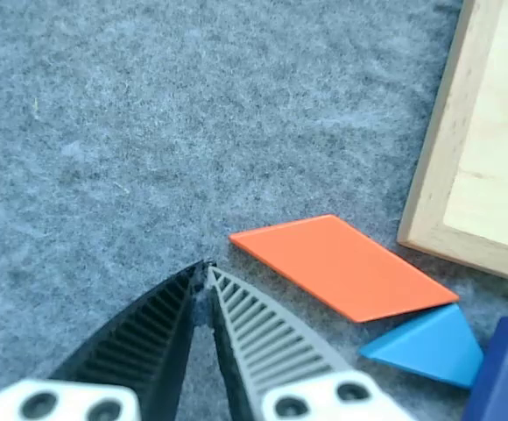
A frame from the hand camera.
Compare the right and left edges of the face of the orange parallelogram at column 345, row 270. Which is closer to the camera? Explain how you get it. Normal (right, down, forward): (0.08, -0.09, -0.99)
Result: Left.
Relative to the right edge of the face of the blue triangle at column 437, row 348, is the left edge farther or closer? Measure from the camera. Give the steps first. Normal (right, down, forward): (0.09, -0.18, -0.98)
Result: Closer.
